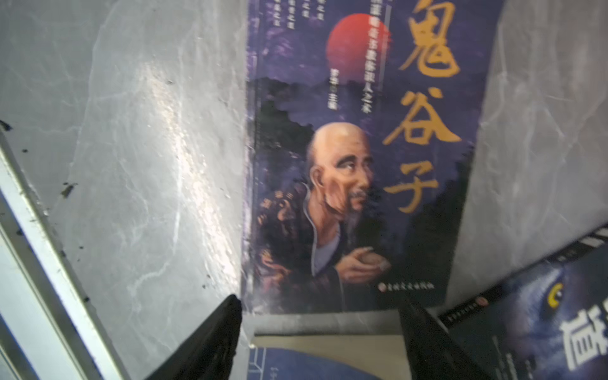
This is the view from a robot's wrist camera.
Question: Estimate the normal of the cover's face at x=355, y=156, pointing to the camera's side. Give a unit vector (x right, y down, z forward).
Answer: (0.11, 0.18, -0.98)

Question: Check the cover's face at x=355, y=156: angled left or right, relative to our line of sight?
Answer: right

